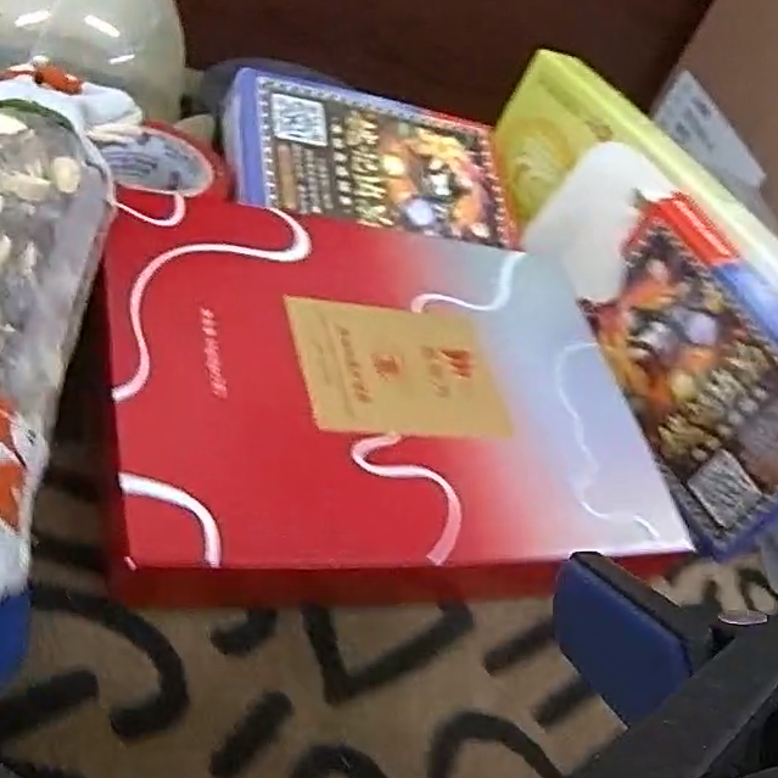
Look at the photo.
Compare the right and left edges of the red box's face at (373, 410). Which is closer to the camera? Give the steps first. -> Normal (right, down, forward): (0.42, -0.60, -0.68)
Result: left
